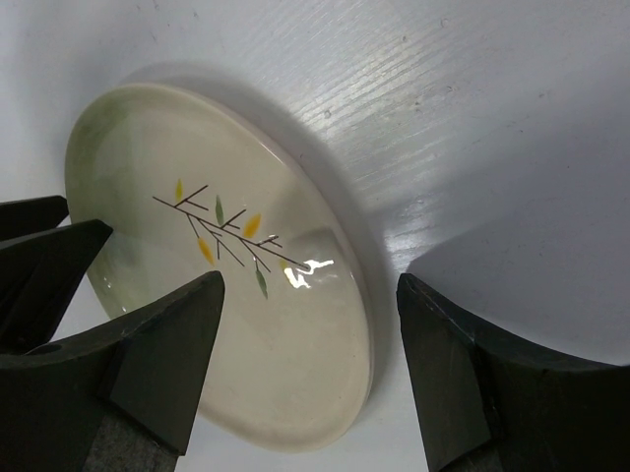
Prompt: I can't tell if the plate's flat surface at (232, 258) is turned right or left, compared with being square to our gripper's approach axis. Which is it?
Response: left

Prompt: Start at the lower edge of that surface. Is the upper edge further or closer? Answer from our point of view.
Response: closer

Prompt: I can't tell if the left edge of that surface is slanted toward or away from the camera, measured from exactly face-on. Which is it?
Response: away from the camera

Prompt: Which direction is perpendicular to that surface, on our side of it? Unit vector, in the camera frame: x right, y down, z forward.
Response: (-0.48, 0.44, -0.76)

